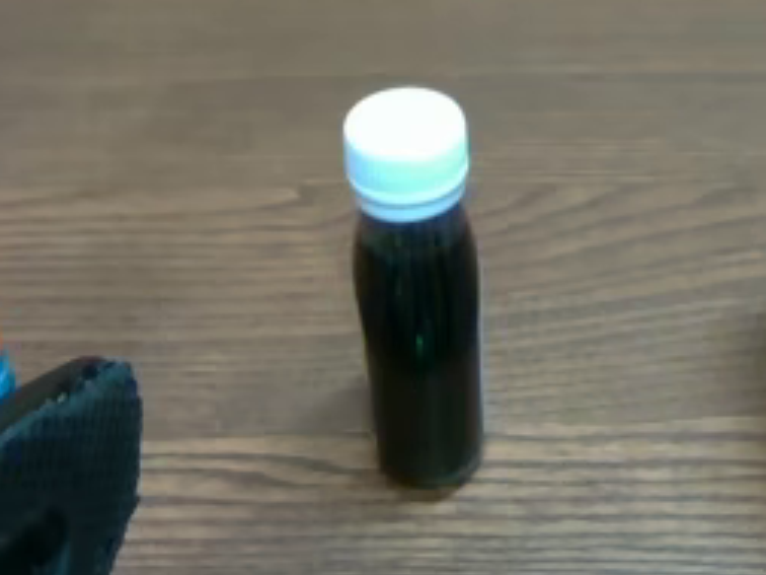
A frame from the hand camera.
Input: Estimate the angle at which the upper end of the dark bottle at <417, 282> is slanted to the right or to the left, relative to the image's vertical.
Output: 4 degrees to the left
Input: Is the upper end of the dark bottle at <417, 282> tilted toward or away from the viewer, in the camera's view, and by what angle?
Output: 35 degrees toward the viewer
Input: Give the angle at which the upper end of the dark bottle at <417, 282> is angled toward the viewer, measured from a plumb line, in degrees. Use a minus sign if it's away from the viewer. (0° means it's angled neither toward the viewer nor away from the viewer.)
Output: -8
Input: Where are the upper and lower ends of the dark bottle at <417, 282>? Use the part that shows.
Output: <403, 88> and <433, 488>
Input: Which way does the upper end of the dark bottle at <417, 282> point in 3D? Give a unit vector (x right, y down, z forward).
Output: [-0.09, -0.82, -0.56]
